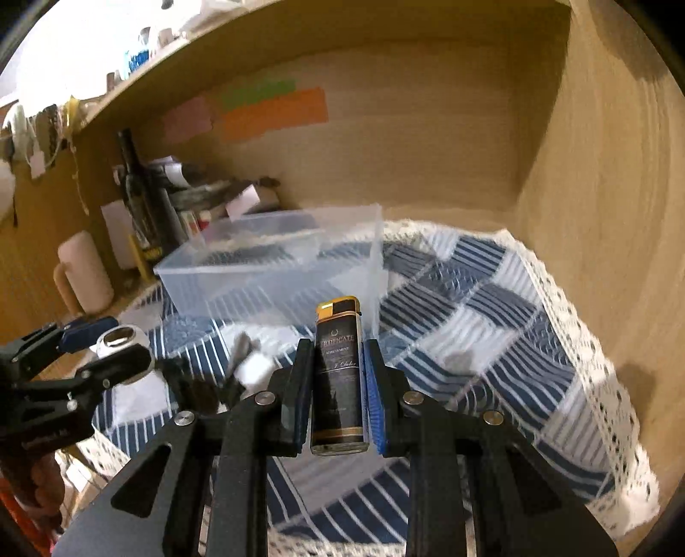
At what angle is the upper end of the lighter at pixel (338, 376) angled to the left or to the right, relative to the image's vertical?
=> To the left by 2 degrees
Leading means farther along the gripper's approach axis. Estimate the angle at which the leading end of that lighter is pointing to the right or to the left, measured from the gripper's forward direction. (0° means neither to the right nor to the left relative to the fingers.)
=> To the left by 1 degree
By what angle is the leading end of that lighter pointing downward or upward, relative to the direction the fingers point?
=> Upward by 28 degrees
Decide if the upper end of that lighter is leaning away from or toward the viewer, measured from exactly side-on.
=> Away from the viewer
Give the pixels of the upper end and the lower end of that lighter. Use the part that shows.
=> (335, 296) and (340, 455)
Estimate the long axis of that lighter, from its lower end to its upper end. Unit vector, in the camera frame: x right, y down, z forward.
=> x=-0.04, y=-0.66, z=0.75
